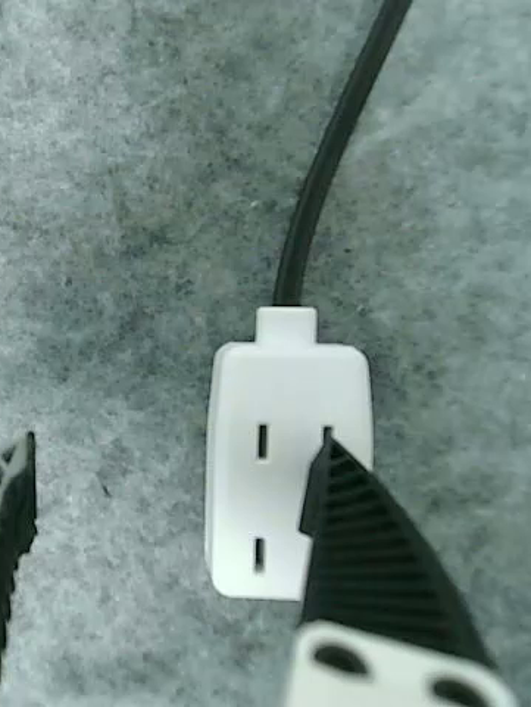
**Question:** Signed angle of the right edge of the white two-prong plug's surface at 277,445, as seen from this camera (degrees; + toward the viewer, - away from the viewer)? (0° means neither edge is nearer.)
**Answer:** -8

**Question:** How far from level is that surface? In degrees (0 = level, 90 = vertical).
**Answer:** 7°

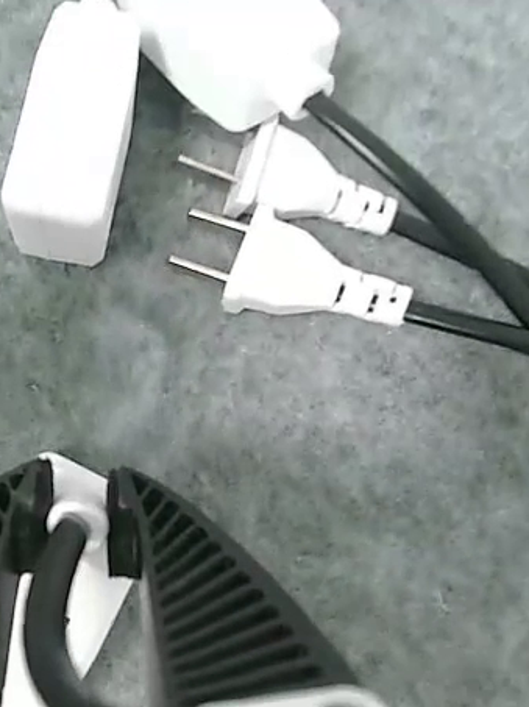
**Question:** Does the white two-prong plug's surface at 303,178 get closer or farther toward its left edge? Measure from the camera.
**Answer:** Closer

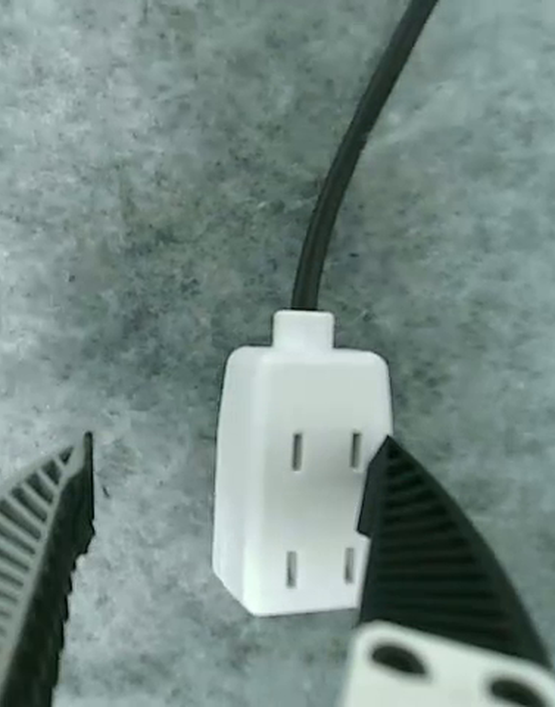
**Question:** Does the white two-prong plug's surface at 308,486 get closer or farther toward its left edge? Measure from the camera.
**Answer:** Closer

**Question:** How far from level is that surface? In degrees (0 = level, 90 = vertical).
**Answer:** 14°

